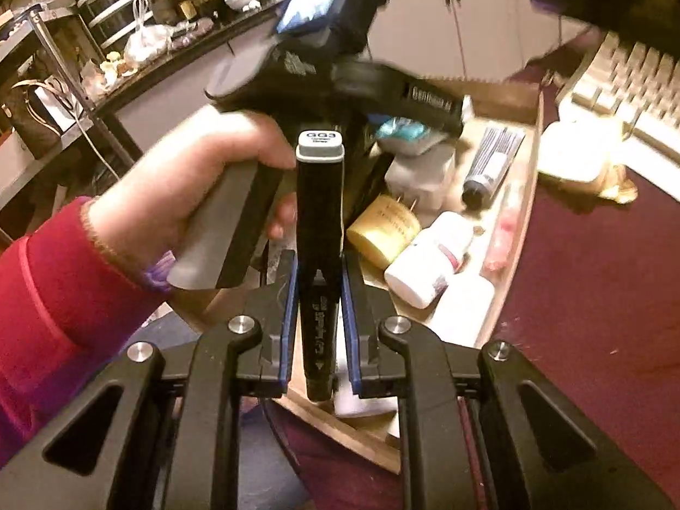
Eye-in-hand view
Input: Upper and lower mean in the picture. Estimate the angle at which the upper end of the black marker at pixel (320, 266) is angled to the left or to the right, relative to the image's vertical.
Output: 0 degrees
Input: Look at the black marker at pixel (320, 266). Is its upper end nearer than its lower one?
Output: yes
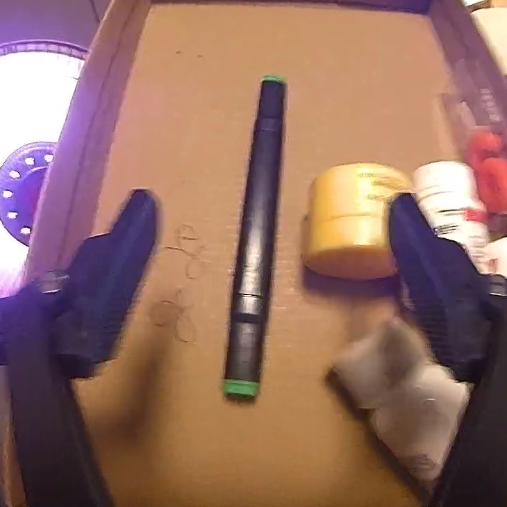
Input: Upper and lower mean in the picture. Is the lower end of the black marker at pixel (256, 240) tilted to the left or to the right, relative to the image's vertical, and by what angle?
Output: left by 6 degrees
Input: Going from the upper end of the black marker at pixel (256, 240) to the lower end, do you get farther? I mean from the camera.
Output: no
